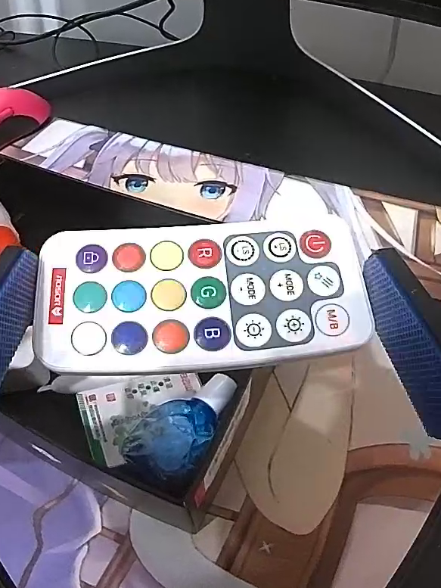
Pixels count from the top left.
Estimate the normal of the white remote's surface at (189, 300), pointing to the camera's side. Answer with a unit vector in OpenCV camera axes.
x=0.03, y=-0.36, z=-0.93

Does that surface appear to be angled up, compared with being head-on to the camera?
Yes

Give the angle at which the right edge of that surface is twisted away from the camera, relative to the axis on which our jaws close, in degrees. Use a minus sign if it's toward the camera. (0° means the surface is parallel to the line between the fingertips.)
0

